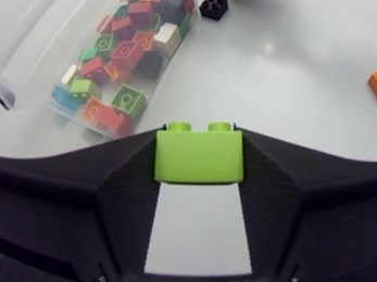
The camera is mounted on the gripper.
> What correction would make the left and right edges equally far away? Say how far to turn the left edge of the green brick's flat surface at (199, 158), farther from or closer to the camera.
turn it 1° closer to the camera
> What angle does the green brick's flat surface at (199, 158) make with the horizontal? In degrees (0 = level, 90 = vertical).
17°
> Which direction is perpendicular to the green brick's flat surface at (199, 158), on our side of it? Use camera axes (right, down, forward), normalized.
(-0.06, -0.06, -1.00)
